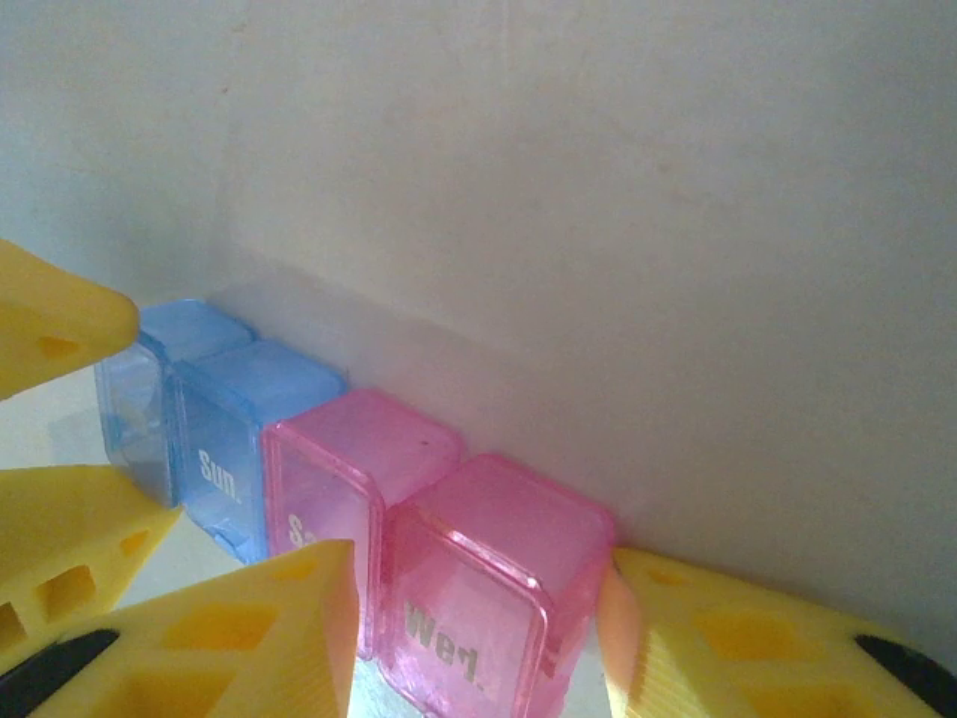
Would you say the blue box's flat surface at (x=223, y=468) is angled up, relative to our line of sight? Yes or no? no
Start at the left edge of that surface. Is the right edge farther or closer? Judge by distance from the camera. closer
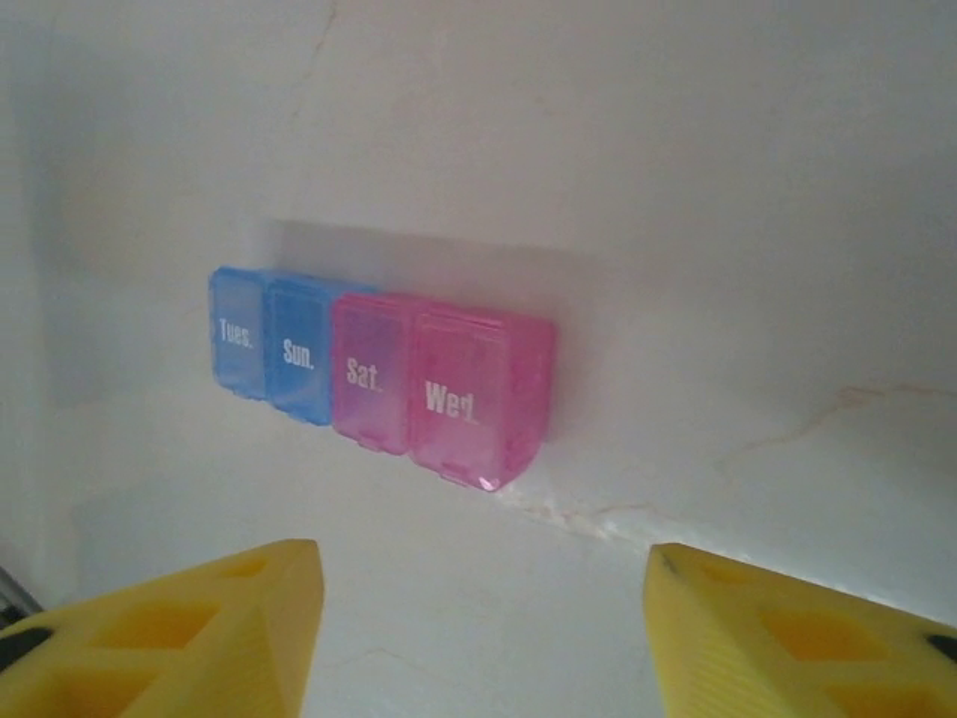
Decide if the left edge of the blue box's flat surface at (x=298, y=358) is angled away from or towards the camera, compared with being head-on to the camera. away
